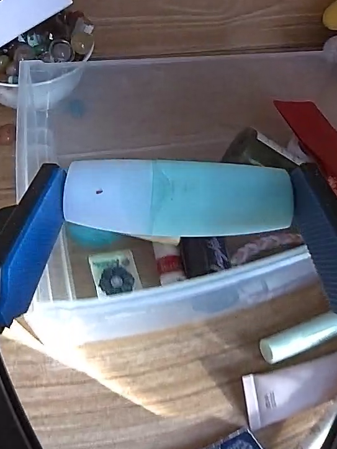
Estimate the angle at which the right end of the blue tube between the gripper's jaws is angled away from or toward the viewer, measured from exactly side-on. away by 3°
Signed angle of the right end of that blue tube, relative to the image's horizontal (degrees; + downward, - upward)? 3
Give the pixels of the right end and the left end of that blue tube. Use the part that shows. <293, 202> and <63, 191>
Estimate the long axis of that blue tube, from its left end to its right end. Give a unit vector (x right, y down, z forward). x=1.00, y=0.05, z=0.03
